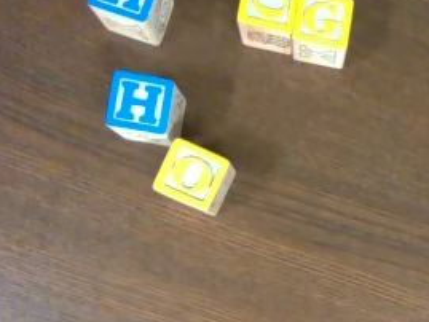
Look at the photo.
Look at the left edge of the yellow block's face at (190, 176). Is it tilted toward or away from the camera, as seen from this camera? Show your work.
Normal (right, down, forward): x=-0.19, y=-0.20, z=-0.96
Result: away from the camera
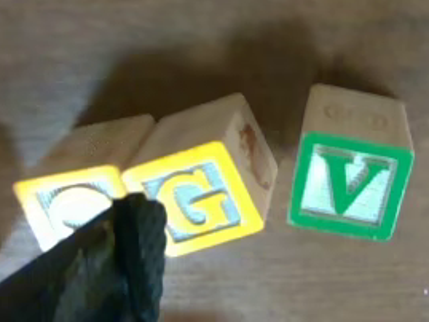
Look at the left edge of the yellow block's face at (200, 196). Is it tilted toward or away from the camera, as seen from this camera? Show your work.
Normal (right, down, forward): x=-0.18, y=0.52, z=-0.83
Result: away from the camera
